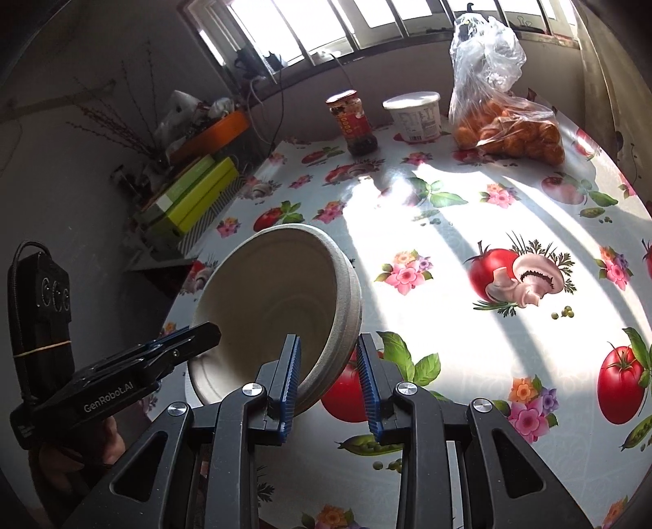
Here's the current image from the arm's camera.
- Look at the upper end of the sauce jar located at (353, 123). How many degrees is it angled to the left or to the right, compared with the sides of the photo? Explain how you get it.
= Ends: upper (338, 93); lower (367, 154)
Result: to the left by 26°
